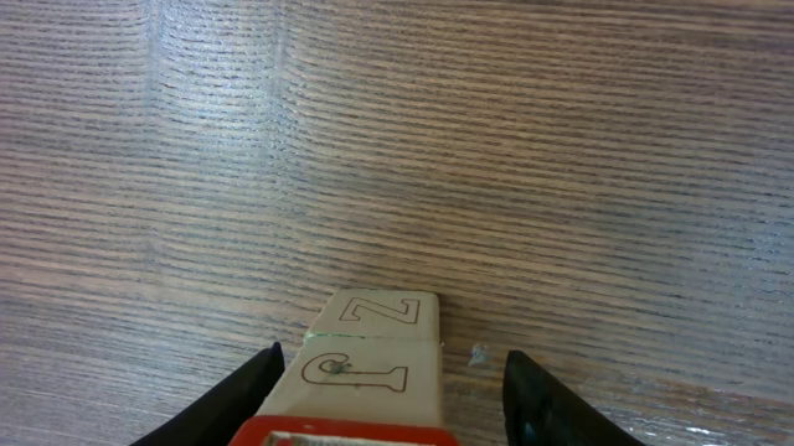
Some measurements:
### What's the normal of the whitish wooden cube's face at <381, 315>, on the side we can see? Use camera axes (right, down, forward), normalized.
(0.01, -0.99, -0.15)

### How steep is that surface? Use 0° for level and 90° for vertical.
88 degrees.

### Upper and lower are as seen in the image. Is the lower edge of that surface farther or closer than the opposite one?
Closer.

